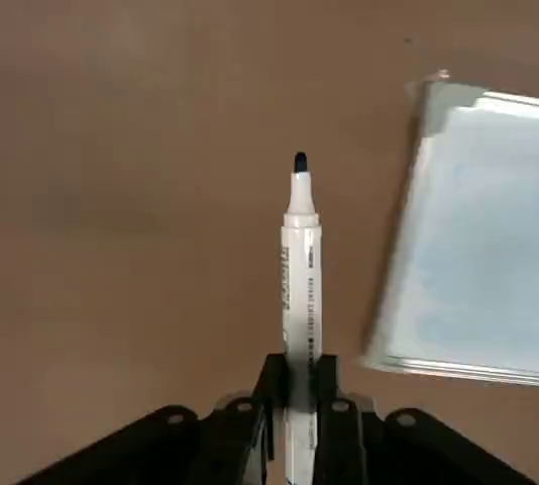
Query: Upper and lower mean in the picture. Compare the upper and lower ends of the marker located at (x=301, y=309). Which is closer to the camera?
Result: Upper.
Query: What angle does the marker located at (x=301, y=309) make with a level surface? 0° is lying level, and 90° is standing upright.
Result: 16°.
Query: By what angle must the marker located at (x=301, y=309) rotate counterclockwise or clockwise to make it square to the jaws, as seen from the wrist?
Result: Turn it 1° CCW.
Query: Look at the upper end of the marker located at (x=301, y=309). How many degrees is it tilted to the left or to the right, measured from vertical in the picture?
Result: 0°.
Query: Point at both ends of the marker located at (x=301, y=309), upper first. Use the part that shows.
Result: (x=301, y=153) and (x=301, y=484)
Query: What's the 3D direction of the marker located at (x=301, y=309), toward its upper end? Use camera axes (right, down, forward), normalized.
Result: x=-0.01, y=-1.00, z=-0.08
